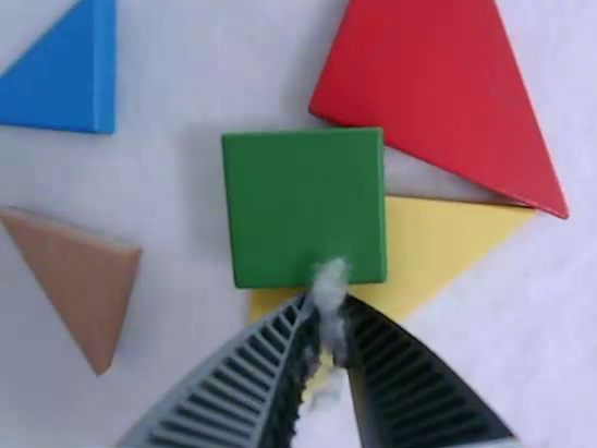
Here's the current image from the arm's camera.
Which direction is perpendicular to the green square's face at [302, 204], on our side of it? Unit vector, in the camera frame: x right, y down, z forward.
[-0.09, 0.18, -0.98]
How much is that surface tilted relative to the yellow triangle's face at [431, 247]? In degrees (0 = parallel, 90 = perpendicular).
3°
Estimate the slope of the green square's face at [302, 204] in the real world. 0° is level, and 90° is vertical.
2°
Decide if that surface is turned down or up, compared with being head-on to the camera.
down
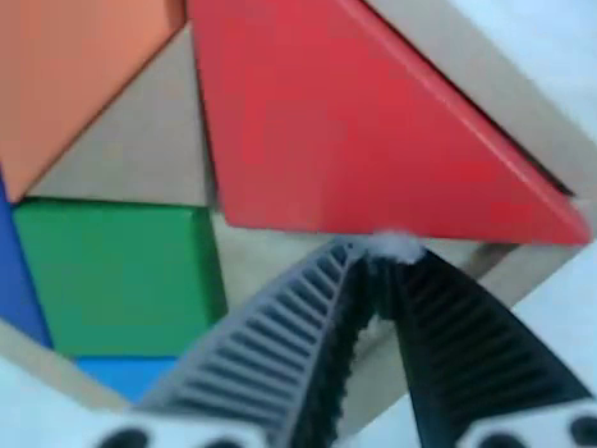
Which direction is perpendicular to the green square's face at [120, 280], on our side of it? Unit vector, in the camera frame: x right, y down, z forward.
[-0.23, 0.50, -0.83]
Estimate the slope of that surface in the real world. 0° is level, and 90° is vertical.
0°
